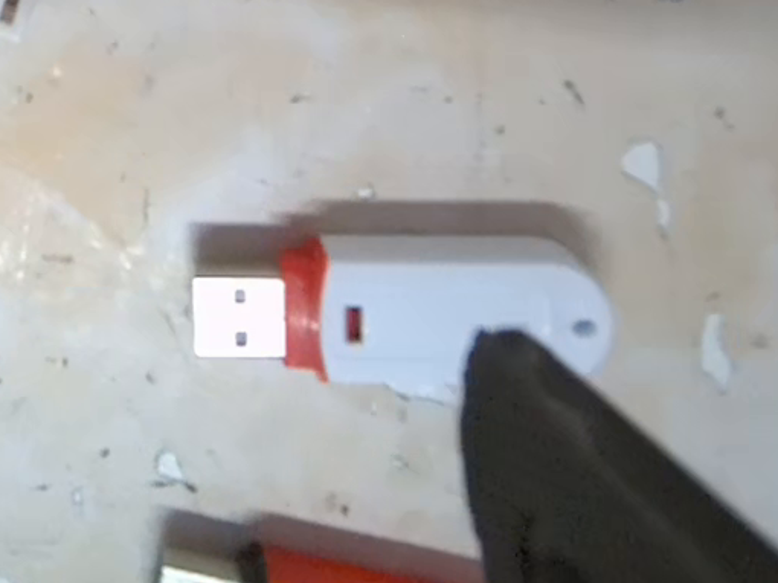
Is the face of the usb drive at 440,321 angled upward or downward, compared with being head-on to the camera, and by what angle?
32° downward
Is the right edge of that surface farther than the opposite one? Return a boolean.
true
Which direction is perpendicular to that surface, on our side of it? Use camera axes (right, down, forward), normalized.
[0.24, 0.49, -0.84]
